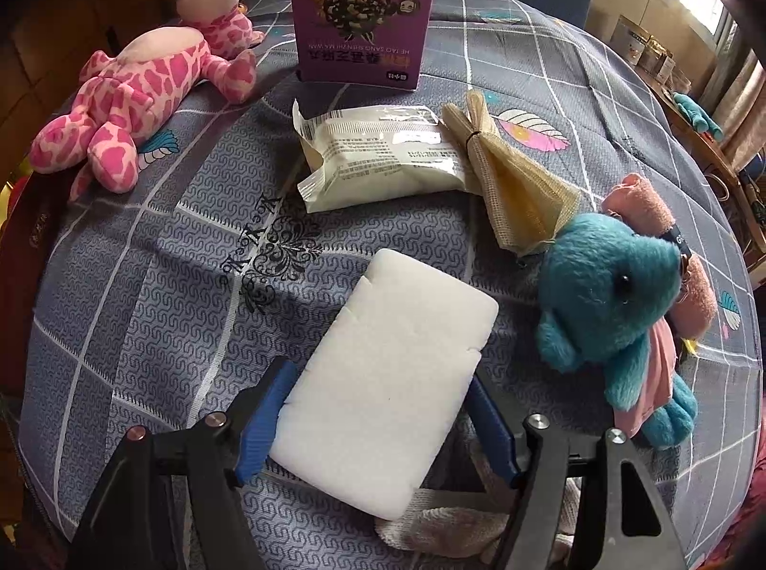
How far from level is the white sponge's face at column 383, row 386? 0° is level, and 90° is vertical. 2°
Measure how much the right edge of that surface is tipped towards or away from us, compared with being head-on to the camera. away by 2°
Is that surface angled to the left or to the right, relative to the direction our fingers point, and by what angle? right by 1°
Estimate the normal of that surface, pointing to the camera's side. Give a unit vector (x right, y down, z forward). x=0.04, y=-0.41, z=-0.91
